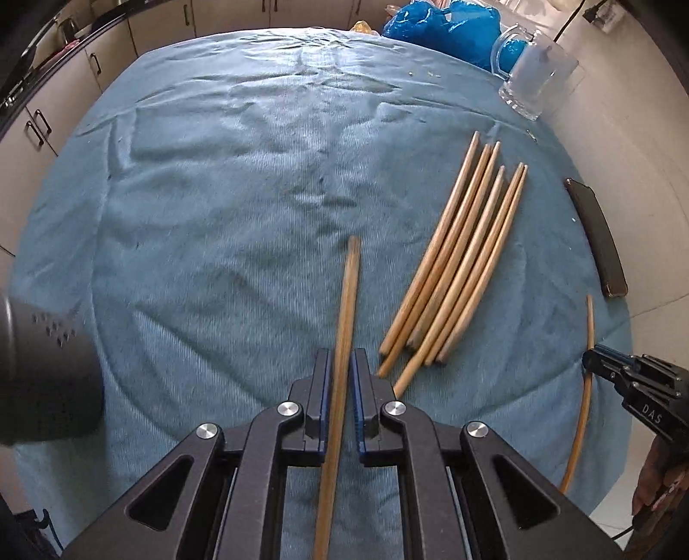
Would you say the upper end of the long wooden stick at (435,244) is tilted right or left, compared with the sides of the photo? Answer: Right
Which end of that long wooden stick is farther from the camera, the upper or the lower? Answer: Upper
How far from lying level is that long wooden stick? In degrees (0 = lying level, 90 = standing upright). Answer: 0°
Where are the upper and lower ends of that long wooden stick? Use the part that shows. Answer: (478,132) and (381,354)
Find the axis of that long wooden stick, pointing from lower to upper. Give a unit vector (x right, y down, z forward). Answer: [0.49, -0.79, 0.37]
